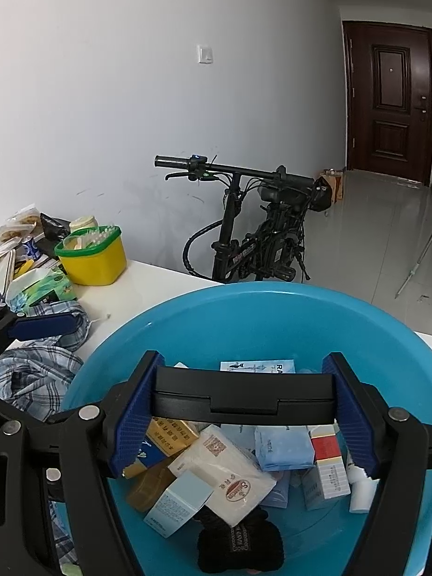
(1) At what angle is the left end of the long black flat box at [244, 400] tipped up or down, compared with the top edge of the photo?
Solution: up by 3°
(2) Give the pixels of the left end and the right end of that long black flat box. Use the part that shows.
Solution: [151, 390] and [337, 400]
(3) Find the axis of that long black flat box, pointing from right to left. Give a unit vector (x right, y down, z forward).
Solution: x=-0.99, y=-0.03, z=0.16
